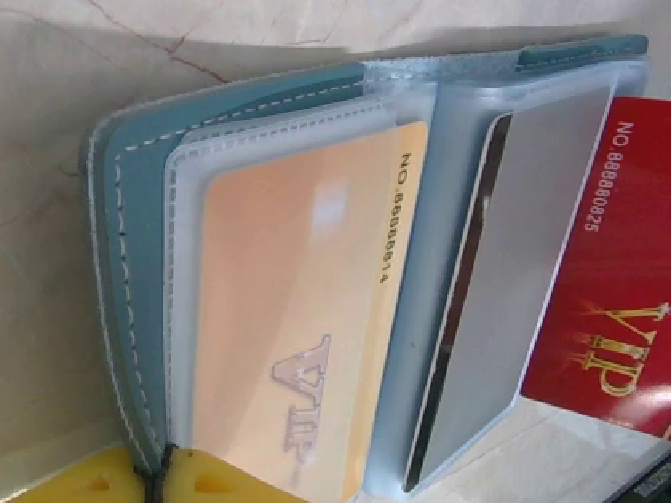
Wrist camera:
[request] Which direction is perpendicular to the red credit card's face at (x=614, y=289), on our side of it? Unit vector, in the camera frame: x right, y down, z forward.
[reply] (-0.38, 0.32, -0.87)
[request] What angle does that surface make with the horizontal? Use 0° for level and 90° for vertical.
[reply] 70 degrees
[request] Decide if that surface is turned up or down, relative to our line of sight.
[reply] Down
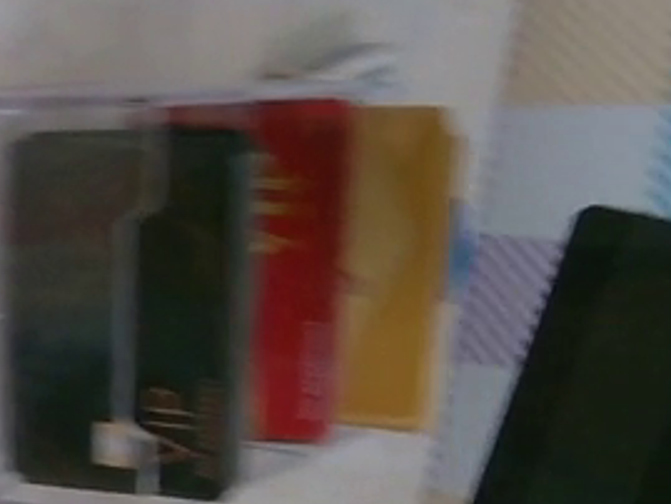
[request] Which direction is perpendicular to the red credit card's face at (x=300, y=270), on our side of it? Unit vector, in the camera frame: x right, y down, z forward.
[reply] (0.28, 0.14, -0.95)
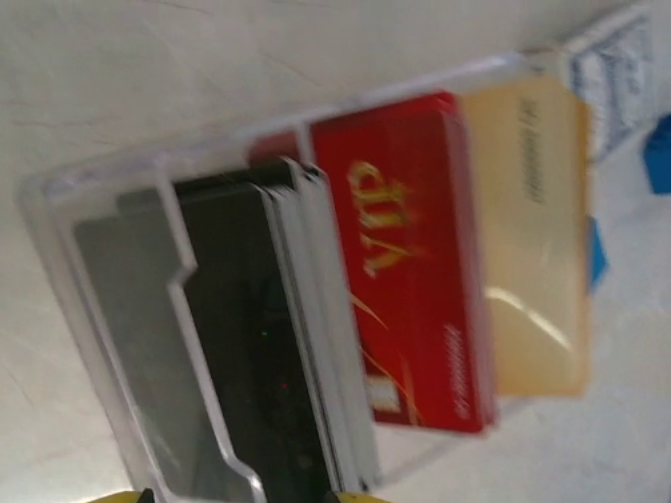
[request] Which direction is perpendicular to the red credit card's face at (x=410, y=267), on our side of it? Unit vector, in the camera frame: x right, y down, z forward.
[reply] (-0.30, 0.27, -0.92)
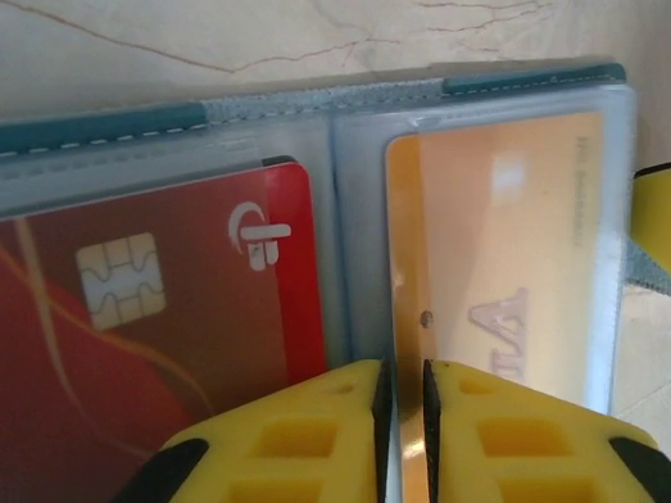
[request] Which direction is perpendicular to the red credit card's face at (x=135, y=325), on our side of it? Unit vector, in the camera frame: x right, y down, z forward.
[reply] (0.46, 0.31, -0.83)
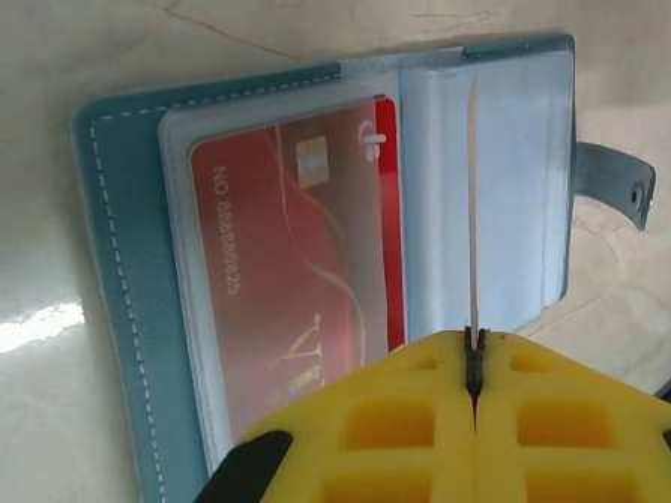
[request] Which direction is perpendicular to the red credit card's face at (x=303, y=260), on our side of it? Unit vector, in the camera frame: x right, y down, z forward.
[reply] (0.60, 0.29, -0.75)
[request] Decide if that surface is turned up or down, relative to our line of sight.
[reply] Down
